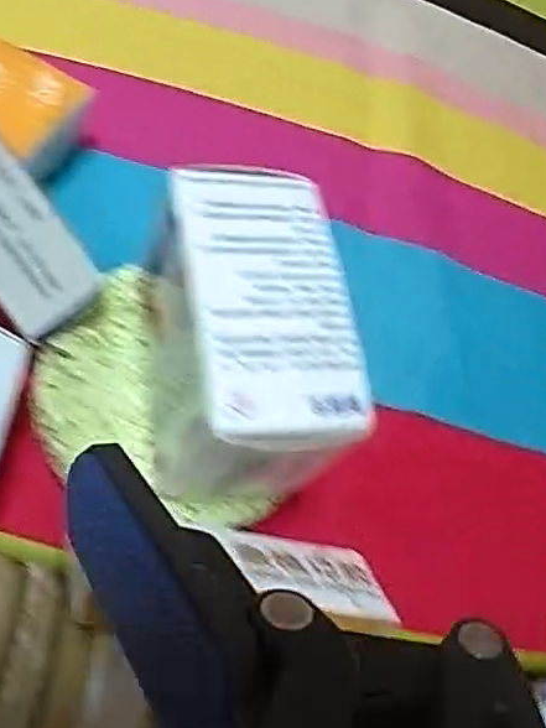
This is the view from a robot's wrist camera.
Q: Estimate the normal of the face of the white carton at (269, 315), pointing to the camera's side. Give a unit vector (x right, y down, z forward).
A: [0.38, -0.44, -0.81]
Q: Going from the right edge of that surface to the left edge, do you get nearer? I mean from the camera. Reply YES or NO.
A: YES
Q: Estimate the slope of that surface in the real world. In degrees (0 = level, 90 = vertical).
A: 1°
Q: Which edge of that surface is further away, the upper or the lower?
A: Upper
